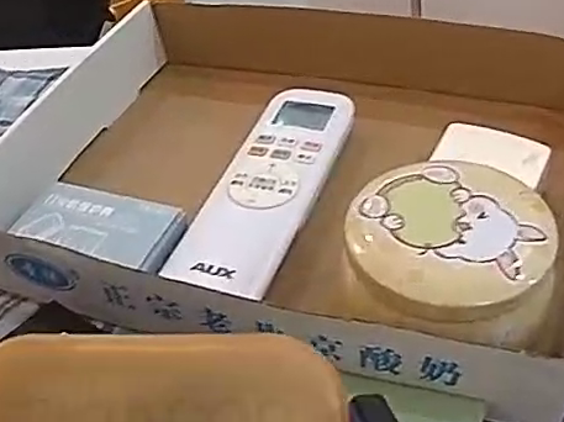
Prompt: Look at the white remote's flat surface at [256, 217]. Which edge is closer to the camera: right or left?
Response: the right edge

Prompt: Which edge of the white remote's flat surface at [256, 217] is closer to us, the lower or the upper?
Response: the lower edge

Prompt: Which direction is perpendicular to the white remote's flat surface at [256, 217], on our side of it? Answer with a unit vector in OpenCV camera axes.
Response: [-0.07, -0.75, -0.66]

